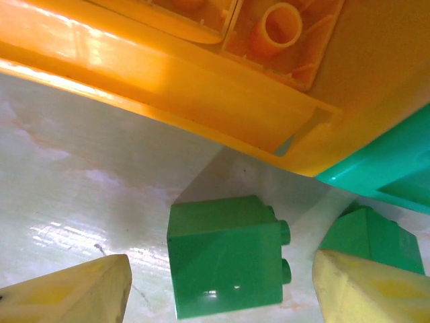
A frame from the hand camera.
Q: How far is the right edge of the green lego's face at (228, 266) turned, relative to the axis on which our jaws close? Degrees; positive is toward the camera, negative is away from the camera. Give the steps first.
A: Normal (right, down, forward): [0.12, 0.11, -0.99]
Line between the fingertips: [1.00, -0.03, -0.02]
Result: -8
